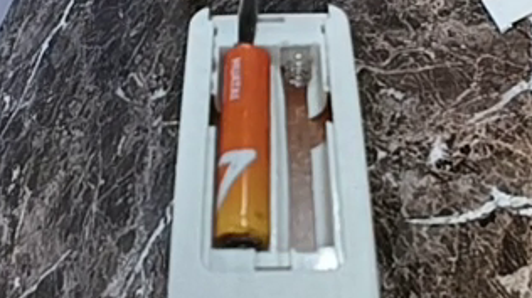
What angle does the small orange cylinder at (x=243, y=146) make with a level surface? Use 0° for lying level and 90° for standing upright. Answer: 1°.
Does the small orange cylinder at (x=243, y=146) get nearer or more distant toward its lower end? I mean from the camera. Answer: Nearer.
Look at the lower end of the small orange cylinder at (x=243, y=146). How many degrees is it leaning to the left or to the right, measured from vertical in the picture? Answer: Left by 3°.
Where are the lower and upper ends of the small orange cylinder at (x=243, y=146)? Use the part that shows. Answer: (x=239, y=247) and (x=248, y=44)
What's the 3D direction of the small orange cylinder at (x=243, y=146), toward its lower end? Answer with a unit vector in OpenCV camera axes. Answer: [-0.02, 0.86, -0.51]
